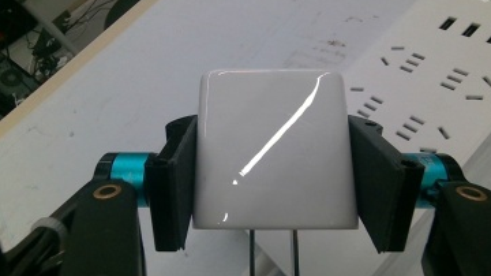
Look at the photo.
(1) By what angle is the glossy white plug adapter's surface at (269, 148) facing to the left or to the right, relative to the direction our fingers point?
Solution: left by 3°
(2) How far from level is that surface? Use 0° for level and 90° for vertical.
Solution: 22°
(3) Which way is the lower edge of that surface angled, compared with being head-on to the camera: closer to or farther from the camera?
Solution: closer
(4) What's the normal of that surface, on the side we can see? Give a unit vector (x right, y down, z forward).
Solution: [-0.04, -0.29, -0.96]
